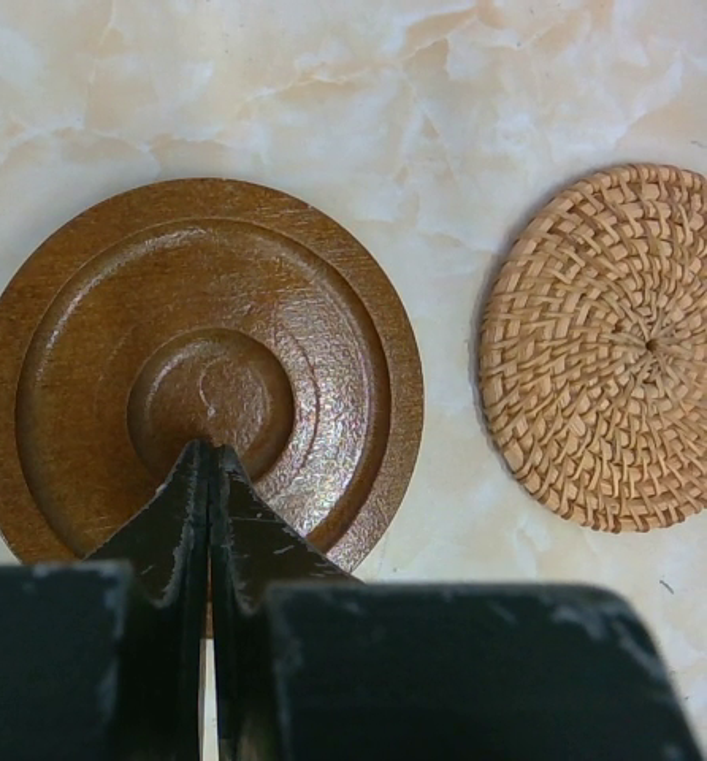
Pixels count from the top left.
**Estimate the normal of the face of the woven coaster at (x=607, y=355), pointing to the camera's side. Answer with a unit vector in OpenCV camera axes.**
(0.42, 0.09, -0.90)

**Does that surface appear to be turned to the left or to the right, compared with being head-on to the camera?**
right

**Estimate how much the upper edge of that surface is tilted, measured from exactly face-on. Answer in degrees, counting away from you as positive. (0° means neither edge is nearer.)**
-5

